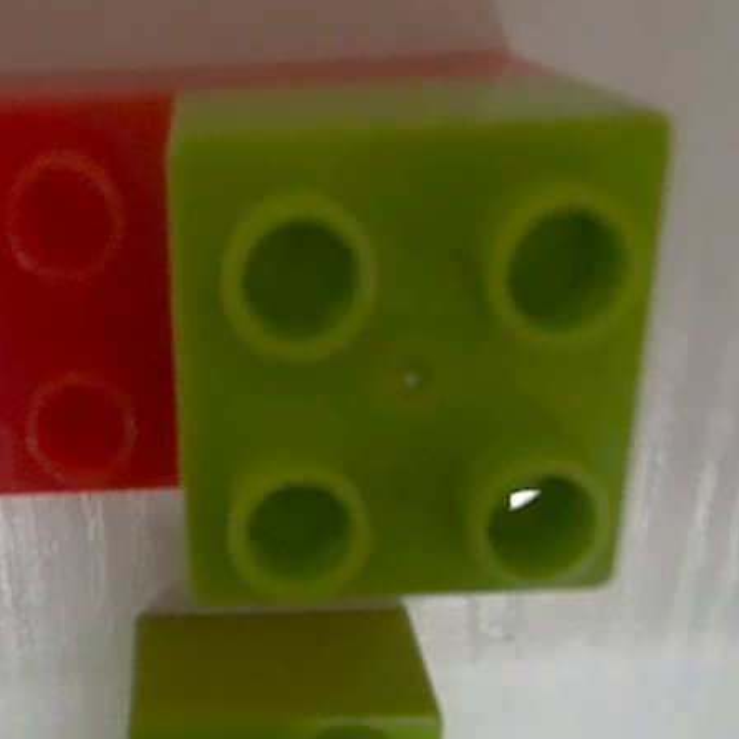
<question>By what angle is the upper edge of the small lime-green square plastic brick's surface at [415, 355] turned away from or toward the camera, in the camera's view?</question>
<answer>16 degrees toward</answer>
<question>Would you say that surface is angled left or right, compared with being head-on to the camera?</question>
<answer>right</answer>
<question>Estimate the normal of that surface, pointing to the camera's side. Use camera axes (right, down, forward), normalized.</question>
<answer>(0.15, 0.28, -0.95)</answer>
